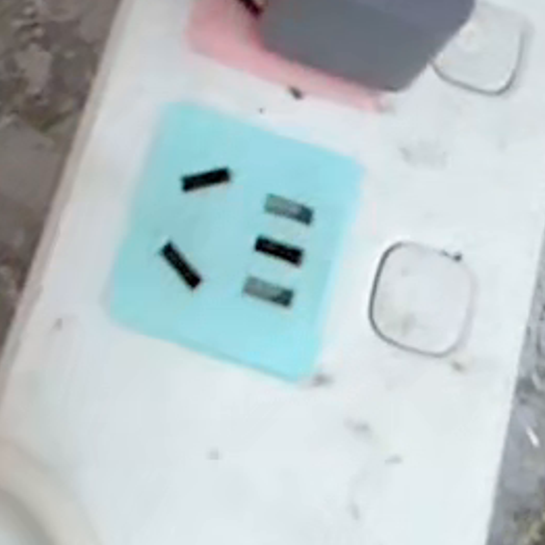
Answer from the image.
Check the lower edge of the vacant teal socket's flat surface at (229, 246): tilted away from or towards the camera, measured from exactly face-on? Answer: Towards
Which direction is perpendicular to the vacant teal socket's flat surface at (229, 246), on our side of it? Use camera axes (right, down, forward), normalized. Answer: x=0.12, y=-0.16, z=-0.98
